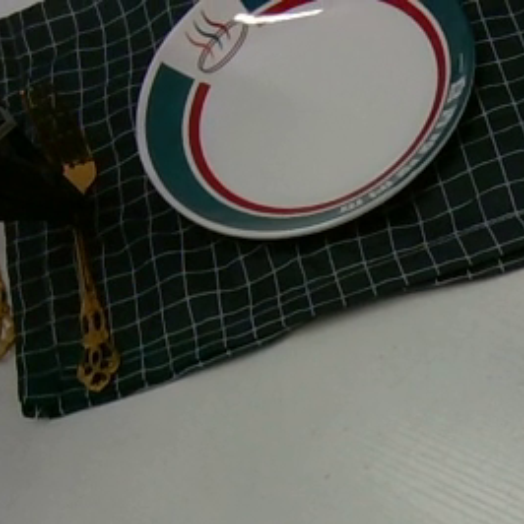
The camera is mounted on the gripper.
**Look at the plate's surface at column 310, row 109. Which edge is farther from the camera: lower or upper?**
Upper

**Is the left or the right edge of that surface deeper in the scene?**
Left

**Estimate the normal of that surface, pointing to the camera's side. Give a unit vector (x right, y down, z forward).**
[-0.45, -0.50, -0.74]

